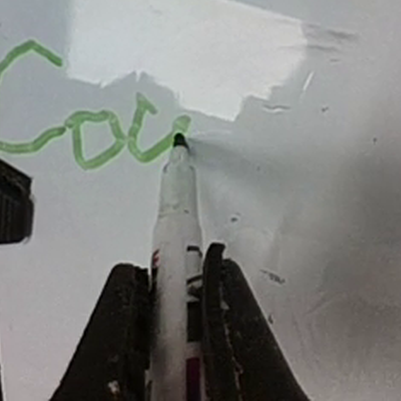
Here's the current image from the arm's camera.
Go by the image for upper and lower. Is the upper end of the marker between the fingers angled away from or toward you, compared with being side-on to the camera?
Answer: Away
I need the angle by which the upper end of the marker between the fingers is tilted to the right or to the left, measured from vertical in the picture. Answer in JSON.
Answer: {"direction": "right", "degrees": 1}
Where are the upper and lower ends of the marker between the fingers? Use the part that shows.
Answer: (180,134) and (174,400)
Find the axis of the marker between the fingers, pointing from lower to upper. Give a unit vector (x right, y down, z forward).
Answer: x=-0.02, y=-0.54, z=0.84
